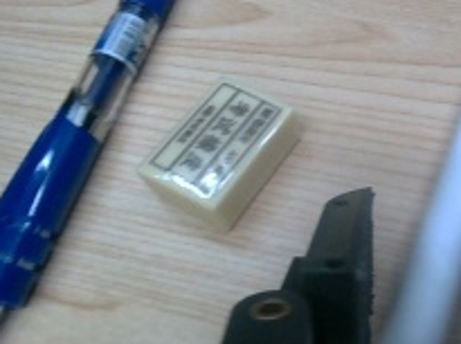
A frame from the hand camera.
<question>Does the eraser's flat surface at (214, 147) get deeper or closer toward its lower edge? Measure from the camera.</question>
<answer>closer</answer>
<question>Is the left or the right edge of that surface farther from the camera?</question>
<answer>the left edge</answer>
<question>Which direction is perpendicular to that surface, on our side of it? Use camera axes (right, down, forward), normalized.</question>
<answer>[-0.25, -0.51, -0.82]</answer>
